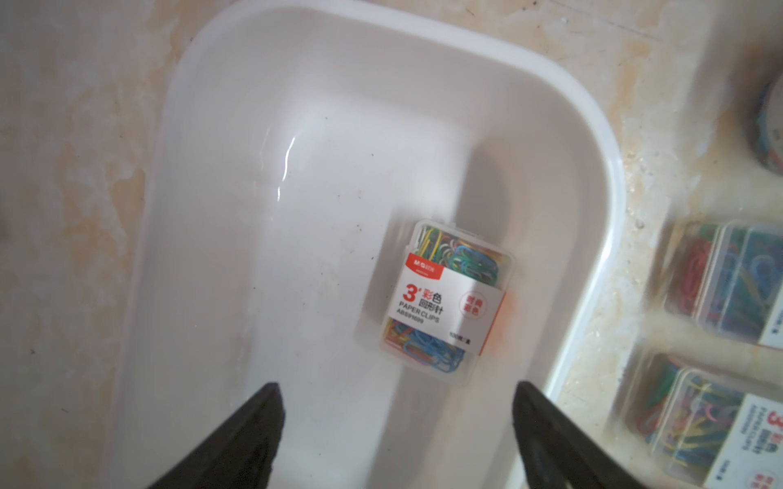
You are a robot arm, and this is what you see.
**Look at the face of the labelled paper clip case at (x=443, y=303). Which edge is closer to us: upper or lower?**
the upper edge

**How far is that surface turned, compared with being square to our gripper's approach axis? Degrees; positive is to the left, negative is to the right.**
7

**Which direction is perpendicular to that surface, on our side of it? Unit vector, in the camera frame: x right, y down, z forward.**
x=-0.12, y=0.14, z=-0.98

